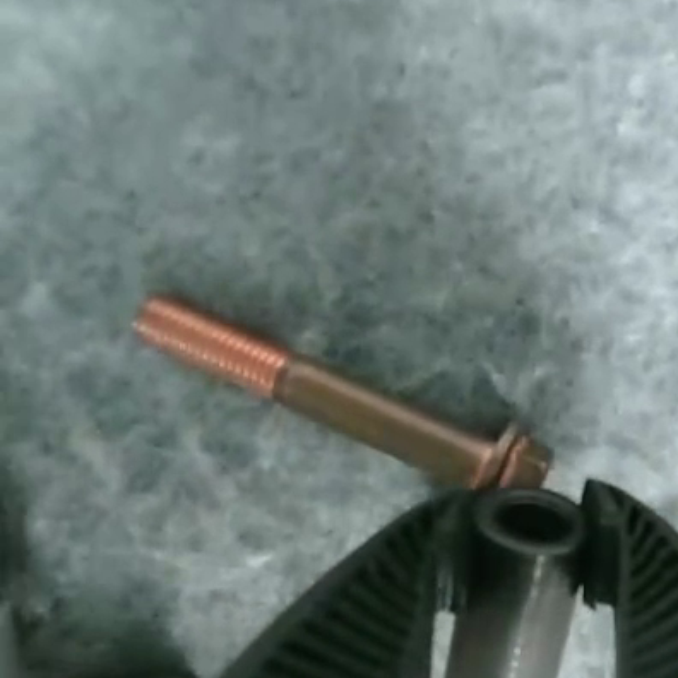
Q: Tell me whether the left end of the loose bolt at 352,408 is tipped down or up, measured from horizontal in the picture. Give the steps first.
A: Ends: left 138,315; right 540,489
Result: Up.
